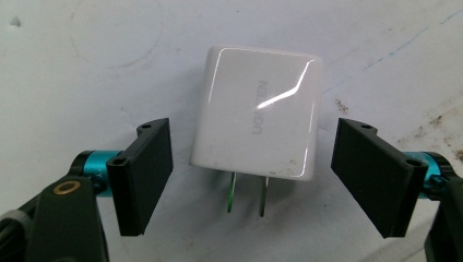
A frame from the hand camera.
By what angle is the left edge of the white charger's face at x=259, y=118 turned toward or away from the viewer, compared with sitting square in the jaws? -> away by 1 degree
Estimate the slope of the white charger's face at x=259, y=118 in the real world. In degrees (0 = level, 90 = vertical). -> 1 degree
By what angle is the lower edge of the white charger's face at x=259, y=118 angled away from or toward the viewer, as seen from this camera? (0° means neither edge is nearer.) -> toward by 14 degrees
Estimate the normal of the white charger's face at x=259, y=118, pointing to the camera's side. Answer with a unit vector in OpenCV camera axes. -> [-0.02, -0.19, -0.98]
